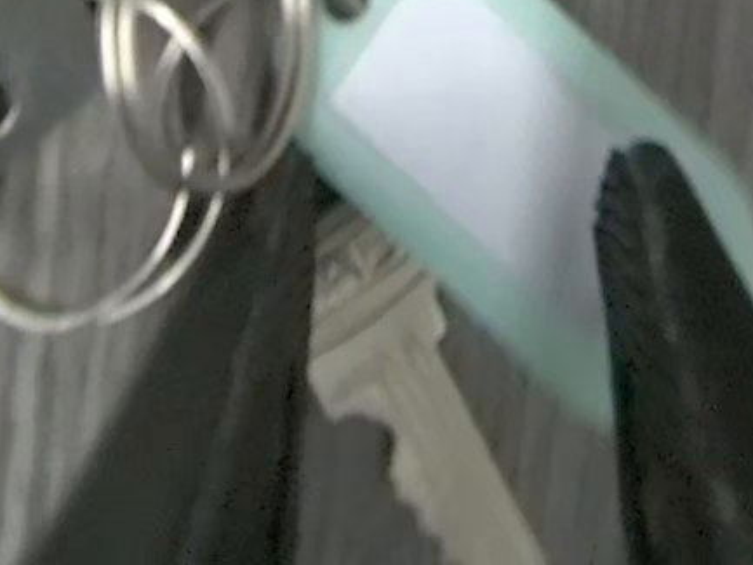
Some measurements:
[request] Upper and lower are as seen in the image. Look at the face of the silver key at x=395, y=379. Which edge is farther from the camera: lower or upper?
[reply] lower
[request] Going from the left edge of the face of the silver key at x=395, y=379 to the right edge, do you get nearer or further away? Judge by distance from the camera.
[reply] further away
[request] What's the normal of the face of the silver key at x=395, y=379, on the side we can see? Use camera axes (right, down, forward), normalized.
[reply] [0.30, 0.53, -0.80]
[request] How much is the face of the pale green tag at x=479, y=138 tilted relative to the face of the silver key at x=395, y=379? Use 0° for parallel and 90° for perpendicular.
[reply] 6°
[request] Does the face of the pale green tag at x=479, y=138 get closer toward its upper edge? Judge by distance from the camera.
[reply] yes
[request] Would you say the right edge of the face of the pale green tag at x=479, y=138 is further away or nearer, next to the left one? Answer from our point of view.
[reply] further away
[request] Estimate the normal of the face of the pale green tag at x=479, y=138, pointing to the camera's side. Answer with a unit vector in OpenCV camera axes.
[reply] [0.22, 0.46, -0.86]
